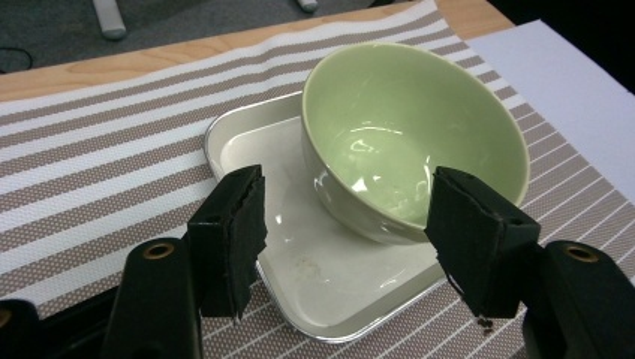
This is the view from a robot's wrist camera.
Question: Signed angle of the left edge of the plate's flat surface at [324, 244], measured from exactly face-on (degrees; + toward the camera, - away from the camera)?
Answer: 14

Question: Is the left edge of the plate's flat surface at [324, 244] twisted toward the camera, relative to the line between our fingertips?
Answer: yes

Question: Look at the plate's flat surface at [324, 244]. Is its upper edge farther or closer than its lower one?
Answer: farther

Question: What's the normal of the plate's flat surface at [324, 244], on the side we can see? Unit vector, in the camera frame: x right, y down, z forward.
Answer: x=0.20, y=-0.51, z=-0.84

